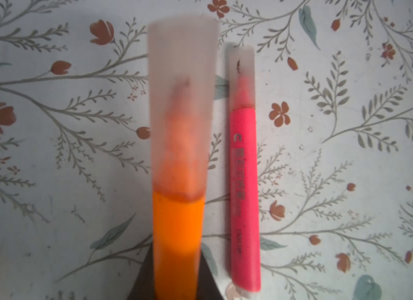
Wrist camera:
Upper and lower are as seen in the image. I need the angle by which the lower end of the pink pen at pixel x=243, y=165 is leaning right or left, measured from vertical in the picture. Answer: right by 1 deg
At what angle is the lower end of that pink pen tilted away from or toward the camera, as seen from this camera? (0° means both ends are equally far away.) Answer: toward by 2 deg
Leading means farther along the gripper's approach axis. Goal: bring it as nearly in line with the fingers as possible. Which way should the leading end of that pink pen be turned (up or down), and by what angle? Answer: turn it down by 57 deg
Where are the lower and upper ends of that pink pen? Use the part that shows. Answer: x=245, y=296 and x=241, y=47
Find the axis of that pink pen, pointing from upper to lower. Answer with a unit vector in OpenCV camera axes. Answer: [0.00, 0.99, -0.11]
